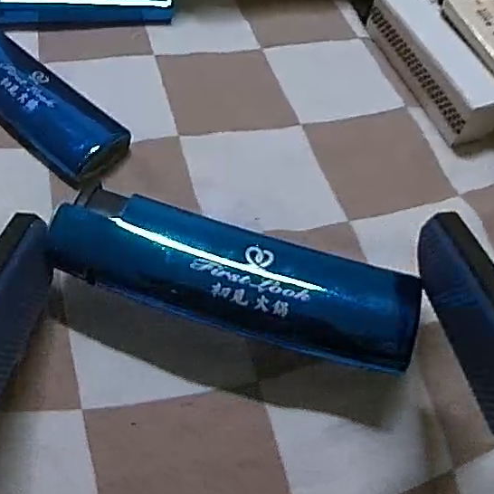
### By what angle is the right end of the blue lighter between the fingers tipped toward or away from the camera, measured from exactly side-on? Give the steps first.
Ends: right (417, 334); left (55, 211)
Axis, left to right (right, down, forward): x=0.95, y=0.32, z=-0.04
Result: Toward the camera by 3°

